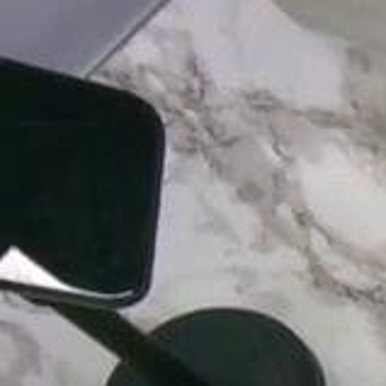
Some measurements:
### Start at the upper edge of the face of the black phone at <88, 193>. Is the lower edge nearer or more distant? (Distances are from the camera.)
Nearer.

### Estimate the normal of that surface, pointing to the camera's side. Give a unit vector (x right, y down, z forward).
(-0.03, -0.31, -0.95)

